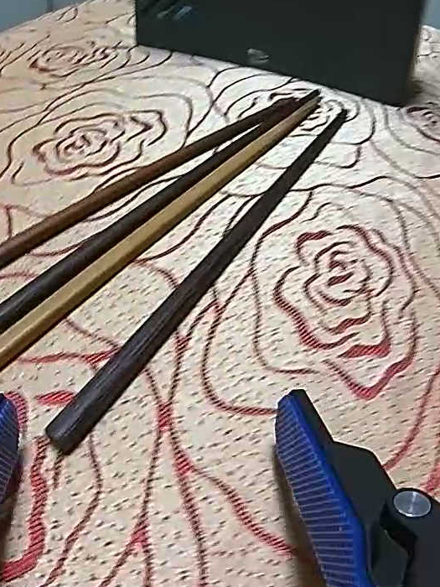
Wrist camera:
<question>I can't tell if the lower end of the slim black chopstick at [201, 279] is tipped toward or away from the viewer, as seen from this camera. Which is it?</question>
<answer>Toward.</answer>
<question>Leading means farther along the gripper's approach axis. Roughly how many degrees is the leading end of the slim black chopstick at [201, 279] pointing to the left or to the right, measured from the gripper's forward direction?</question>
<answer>Right by 37°.</answer>
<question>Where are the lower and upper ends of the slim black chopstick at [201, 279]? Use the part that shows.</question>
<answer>[52, 445] and [346, 110]</answer>
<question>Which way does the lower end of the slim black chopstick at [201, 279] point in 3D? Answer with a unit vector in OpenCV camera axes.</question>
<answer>x=-0.47, y=0.58, z=-0.66</answer>
